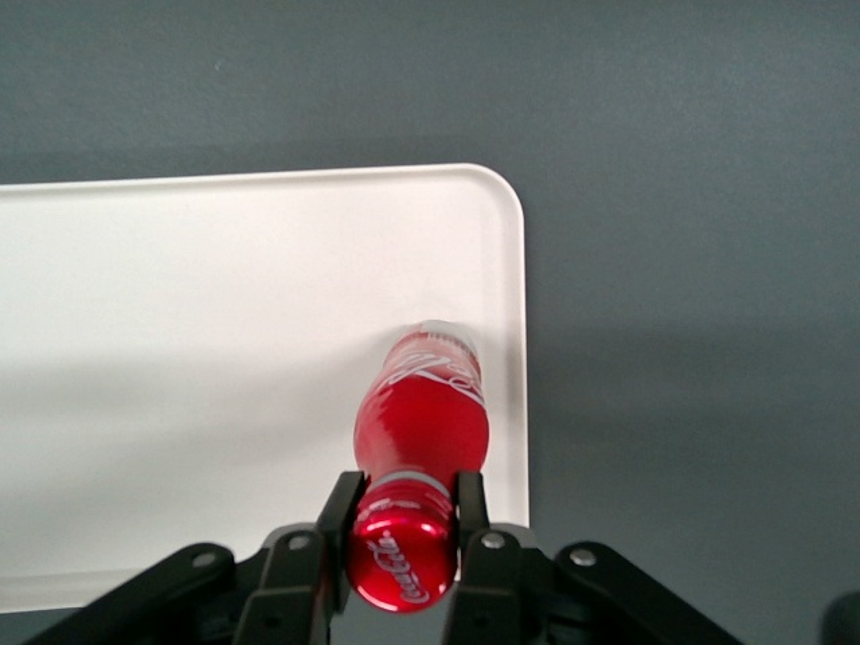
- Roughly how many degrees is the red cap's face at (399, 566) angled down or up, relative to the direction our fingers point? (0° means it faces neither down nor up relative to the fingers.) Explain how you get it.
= Normal (right, down, forward): [0.00, 0.17, -0.99]
Fingers: [0.02, -0.13, 0.99]
Result: 2° down.
